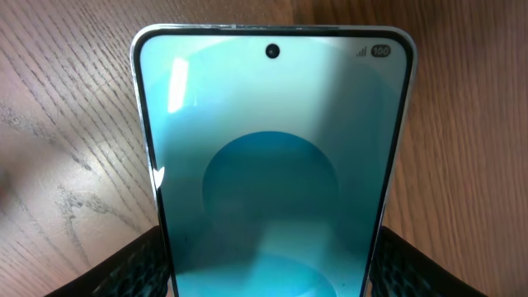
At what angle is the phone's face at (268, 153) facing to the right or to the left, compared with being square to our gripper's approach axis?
0 deg.
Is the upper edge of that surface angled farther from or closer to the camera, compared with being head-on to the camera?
Closer to the camera.
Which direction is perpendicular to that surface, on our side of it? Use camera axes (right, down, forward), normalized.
[-0.02, 0.36, -0.93]
